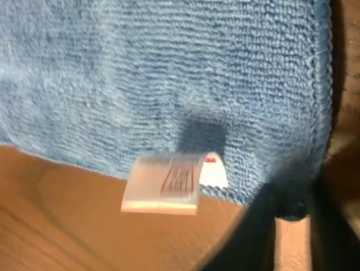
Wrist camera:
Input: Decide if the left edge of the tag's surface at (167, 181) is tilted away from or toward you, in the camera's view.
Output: away
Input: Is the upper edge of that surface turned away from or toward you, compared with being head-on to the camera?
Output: away
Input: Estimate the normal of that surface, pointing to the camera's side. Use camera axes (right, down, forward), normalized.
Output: x=-0.46, y=-0.38, z=-0.81
